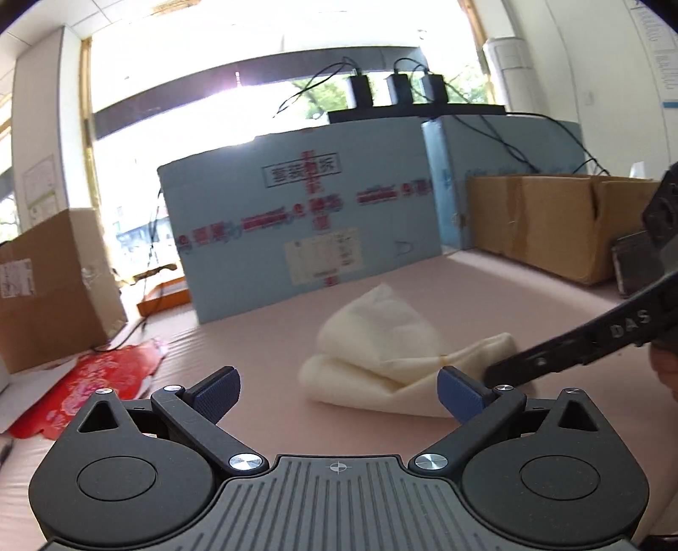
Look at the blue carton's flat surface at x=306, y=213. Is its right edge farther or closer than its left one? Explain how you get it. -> Normal (right, down, forward): (0.27, 0.19, -0.94)
Result: Farther
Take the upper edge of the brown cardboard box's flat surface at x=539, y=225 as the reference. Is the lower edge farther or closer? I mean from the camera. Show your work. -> Normal (right, down, forward): (-0.96, 0.25, -0.10)
Result: Farther
